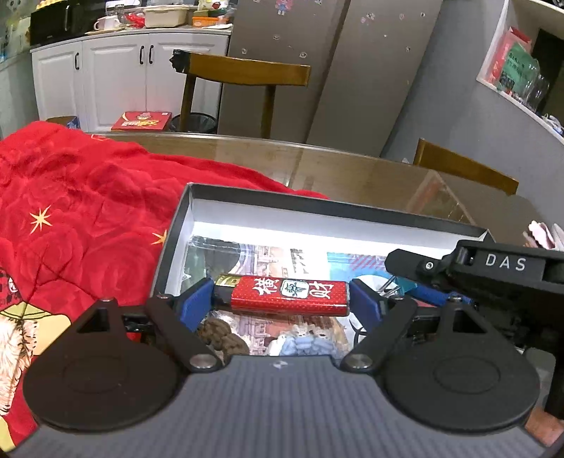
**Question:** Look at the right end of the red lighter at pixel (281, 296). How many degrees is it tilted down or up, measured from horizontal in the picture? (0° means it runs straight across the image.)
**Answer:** 4 deg down.

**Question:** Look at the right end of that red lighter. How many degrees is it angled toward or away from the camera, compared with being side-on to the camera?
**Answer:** 4 deg toward the camera.

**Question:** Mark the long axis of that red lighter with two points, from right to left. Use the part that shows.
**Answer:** (349, 299) and (214, 289)

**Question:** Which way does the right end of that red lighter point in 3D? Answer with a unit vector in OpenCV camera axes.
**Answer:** [1.00, 0.06, -0.08]

